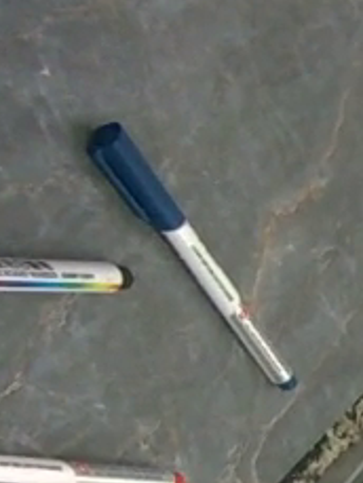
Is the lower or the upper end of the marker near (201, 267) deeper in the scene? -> lower
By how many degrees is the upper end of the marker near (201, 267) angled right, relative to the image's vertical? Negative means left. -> -36
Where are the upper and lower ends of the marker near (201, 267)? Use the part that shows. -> (99, 126) and (288, 389)
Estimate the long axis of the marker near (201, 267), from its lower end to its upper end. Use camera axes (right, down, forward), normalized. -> x=-0.40, y=-0.71, z=-0.57
